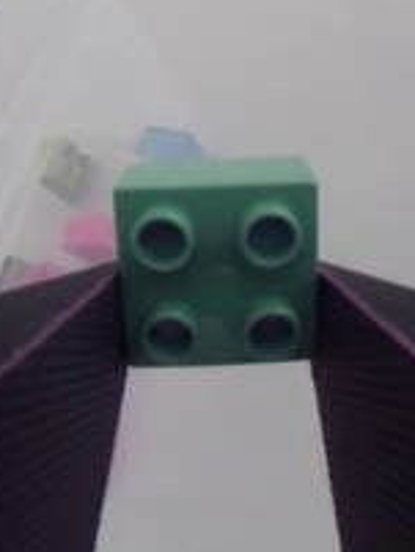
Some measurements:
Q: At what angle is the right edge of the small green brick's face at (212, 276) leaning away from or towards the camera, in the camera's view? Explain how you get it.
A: Normal (right, down, forward): (-0.03, 0.37, -0.93)
Result: towards the camera by 1°
